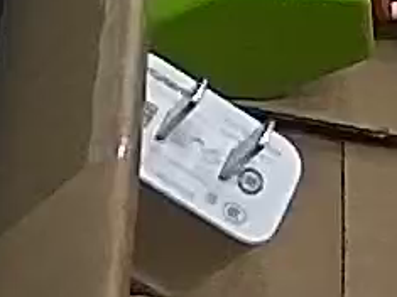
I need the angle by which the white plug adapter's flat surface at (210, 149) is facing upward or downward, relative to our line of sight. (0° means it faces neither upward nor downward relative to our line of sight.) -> 15 degrees up.
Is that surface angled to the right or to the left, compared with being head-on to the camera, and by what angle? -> 24 degrees right.
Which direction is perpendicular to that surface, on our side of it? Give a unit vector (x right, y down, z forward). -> [0.39, -0.24, -0.89]
